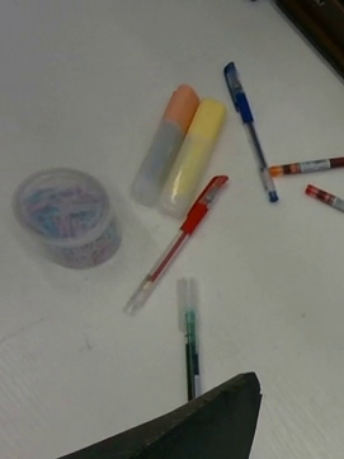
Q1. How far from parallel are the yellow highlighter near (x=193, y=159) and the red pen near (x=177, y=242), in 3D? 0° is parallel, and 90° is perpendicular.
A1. 12°

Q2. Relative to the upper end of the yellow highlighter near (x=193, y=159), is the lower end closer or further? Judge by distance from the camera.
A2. Closer

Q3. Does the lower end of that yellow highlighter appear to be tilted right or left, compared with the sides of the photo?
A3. Left

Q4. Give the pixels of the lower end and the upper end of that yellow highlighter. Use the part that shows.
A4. (x=170, y=215) and (x=216, y=101)

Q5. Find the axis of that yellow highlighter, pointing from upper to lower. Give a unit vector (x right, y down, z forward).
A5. (-0.35, 0.90, -0.28)

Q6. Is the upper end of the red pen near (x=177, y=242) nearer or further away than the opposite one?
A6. Further away

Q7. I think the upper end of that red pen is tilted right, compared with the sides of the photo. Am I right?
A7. Yes

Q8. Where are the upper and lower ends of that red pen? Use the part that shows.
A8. (x=224, y=174) and (x=129, y=313)

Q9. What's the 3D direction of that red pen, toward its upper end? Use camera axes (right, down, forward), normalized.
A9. (0.53, -0.80, 0.27)

